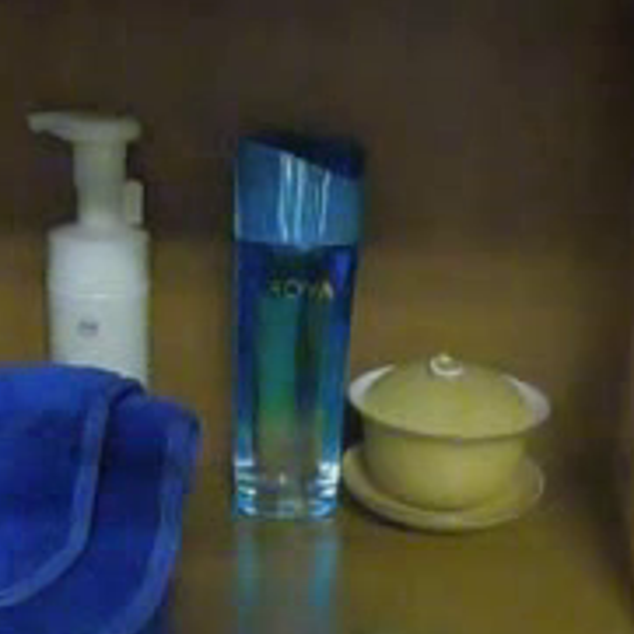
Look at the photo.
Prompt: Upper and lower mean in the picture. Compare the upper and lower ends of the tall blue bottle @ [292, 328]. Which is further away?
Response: The lower end

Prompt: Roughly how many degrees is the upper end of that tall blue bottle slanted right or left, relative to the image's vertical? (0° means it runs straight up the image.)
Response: 3° right

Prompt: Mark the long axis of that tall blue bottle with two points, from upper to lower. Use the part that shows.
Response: [303, 136] and [284, 520]

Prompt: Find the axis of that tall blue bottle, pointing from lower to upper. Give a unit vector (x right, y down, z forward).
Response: (0.05, -0.93, -0.36)

